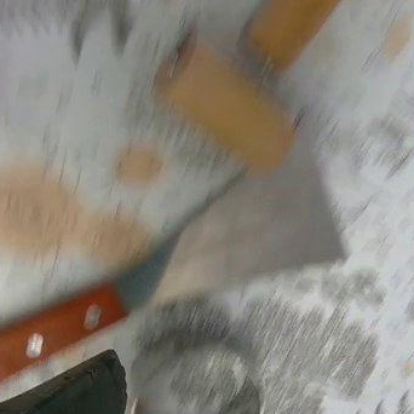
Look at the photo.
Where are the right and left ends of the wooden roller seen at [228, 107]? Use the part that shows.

[284, 156] and [168, 54]

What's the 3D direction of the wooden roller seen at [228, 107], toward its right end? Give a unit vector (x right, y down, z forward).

(0.73, 0.50, 0.47)

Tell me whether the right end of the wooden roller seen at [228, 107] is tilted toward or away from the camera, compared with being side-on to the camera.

Away.

